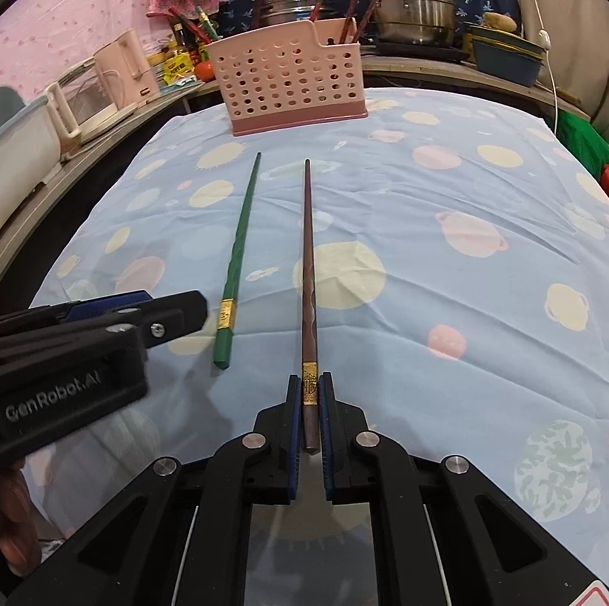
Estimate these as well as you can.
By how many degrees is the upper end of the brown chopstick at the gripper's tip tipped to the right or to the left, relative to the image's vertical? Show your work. Ends: upper (306,159); lower (311,455)
Result: 1 degree left
